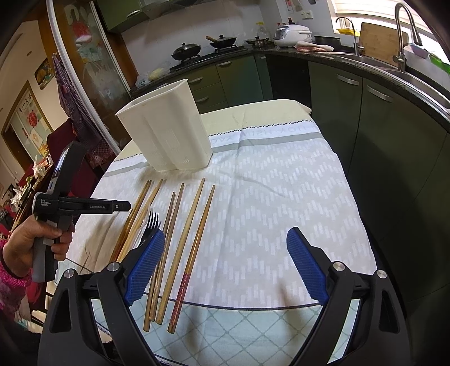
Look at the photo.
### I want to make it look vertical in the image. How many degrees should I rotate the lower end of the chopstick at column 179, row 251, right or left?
Turn it 17° right

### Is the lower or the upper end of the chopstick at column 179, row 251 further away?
Upper

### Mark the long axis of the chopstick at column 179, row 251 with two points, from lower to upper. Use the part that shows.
column 158, row 323 and column 204, row 177

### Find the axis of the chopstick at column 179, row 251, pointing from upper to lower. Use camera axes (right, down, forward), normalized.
x=-0.19, y=0.75, z=-0.64

